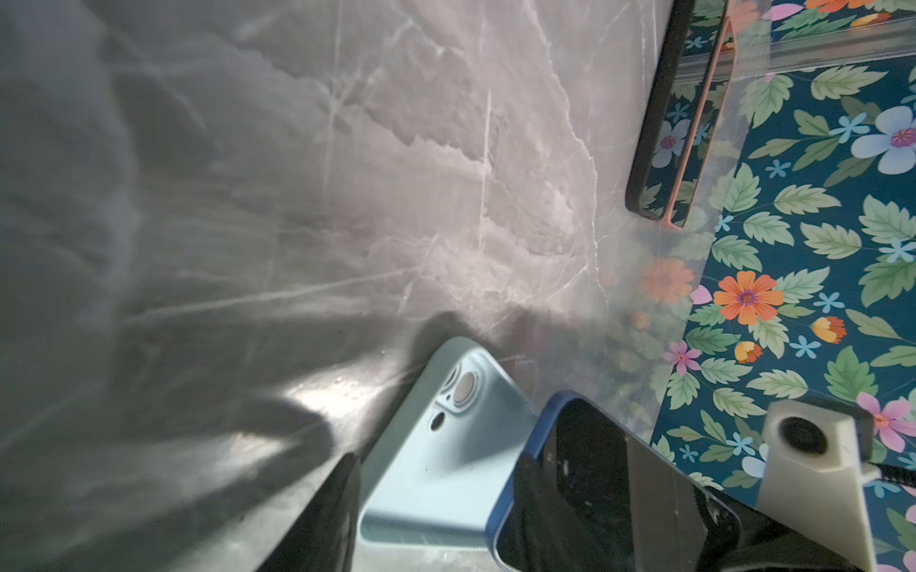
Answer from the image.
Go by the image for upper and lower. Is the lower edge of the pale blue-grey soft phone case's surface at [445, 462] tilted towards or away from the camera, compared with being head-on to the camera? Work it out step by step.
Normal (right, down, forward): (0.70, 0.28, -0.66)
Result: away from the camera
